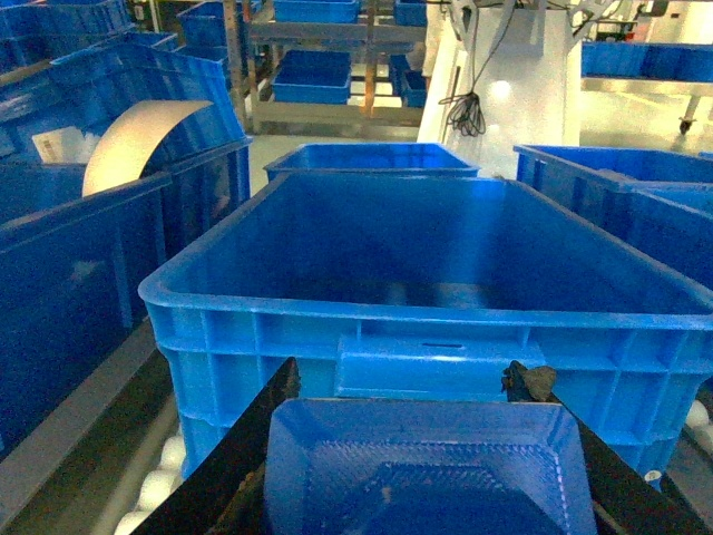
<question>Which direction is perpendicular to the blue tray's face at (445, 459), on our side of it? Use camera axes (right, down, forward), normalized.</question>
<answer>(0.04, -0.62, -0.78)</answer>
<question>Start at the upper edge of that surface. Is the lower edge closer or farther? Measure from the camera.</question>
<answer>closer</answer>
